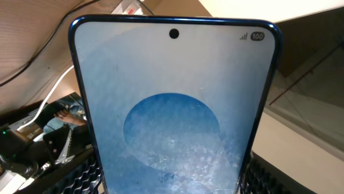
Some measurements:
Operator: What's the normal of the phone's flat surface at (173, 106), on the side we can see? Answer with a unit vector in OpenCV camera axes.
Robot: [-0.02, 0.39, -0.92]
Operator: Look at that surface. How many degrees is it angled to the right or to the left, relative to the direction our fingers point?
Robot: Left by 1 degree.
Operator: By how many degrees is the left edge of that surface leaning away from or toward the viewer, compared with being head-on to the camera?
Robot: Away by 1 degree.
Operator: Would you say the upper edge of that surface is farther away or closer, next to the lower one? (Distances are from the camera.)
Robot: Closer.
